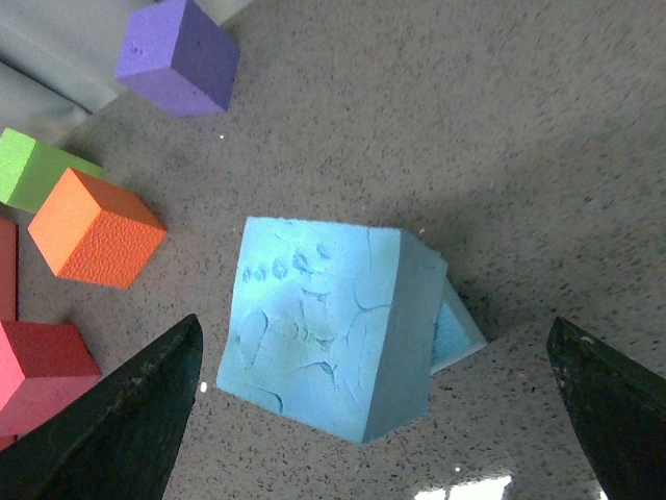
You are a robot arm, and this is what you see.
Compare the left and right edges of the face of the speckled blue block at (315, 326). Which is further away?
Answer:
left
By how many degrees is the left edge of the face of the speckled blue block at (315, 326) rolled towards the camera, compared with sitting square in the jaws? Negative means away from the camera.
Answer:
-25
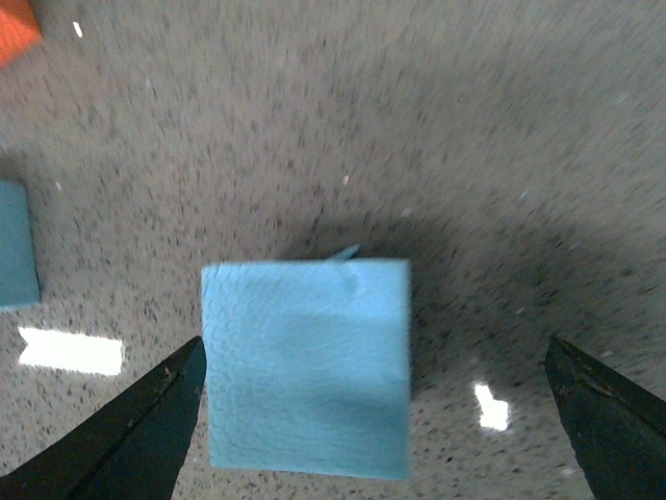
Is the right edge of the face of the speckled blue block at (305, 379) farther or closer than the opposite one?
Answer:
closer
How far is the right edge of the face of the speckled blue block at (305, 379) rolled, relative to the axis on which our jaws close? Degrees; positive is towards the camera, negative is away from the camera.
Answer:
13
